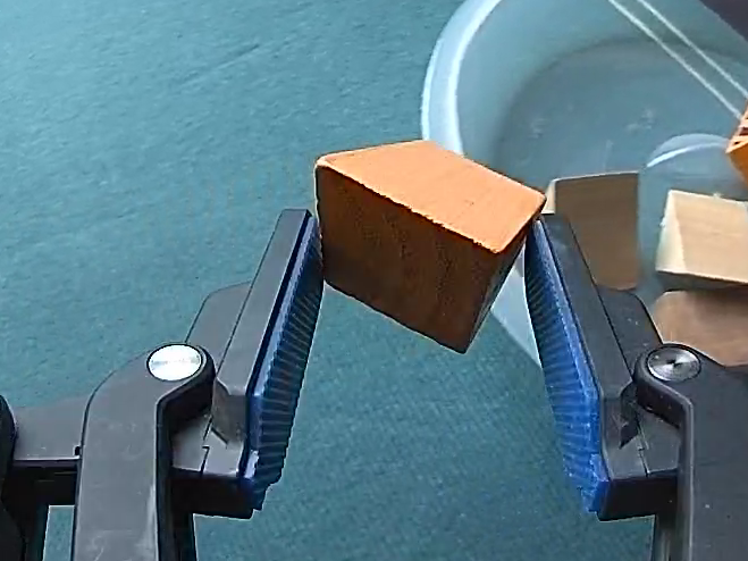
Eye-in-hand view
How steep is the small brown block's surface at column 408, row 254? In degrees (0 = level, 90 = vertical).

83 degrees

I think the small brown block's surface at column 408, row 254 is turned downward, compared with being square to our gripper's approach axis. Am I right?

Yes

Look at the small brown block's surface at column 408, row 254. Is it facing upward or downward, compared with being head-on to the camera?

Downward

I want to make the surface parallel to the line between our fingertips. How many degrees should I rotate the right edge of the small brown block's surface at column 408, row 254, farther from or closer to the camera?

Turn it farther from the camera by 26 degrees

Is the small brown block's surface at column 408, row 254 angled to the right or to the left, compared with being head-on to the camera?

To the left

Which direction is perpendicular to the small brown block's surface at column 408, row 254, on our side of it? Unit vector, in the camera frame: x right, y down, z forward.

x=-0.47, y=0.70, z=-0.53

